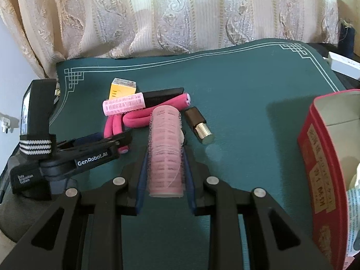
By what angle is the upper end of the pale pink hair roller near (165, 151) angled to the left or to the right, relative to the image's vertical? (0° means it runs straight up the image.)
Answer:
Left by 3 degrees.
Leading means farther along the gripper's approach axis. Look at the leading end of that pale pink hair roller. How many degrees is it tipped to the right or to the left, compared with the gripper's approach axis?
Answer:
Left by 4 degrees.
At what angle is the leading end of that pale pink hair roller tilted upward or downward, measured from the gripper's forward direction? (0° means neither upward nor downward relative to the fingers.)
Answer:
Up by 34 degrees.
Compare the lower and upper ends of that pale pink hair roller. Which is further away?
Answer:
Upper.
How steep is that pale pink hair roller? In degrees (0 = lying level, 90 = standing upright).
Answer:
8 degrees.
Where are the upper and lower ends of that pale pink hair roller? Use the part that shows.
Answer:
(162, 105) and (168, 197)
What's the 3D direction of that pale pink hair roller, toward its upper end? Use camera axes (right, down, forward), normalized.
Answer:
(-0.11, -0.84, 0.52)
